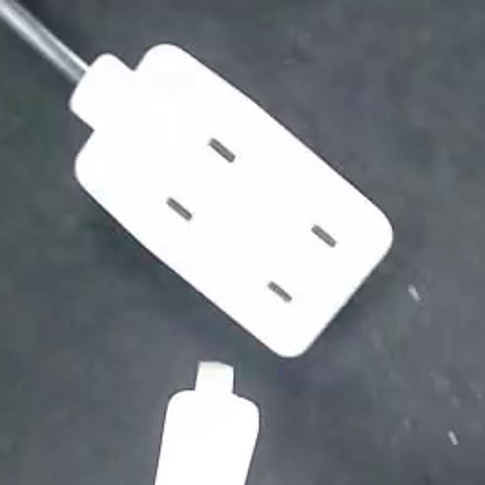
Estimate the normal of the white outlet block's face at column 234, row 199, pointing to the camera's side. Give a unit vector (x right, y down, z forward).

x=-0.04, y=0.10, z=-0.99

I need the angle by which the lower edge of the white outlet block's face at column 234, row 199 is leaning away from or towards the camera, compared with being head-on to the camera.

3° away from the camera

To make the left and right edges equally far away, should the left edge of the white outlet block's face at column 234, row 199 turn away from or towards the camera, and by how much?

Turn it 3° towards the camera

